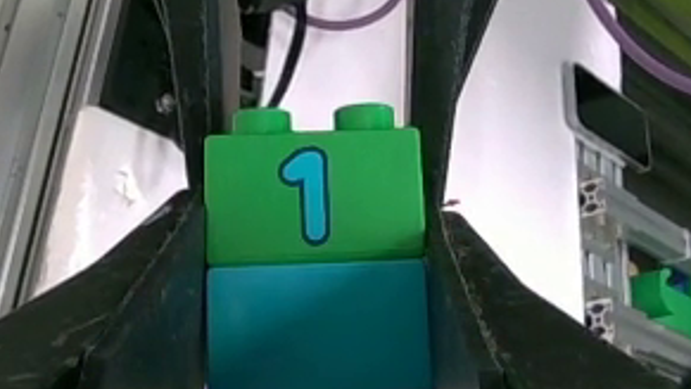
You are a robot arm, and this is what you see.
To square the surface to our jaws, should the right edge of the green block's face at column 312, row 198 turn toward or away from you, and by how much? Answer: Turn it 2° toward me
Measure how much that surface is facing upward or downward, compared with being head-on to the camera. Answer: 7° up
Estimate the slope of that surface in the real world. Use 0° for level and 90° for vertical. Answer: 44°
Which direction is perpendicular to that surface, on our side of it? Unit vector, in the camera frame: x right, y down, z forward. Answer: [0.01, -0.12, -0.99]
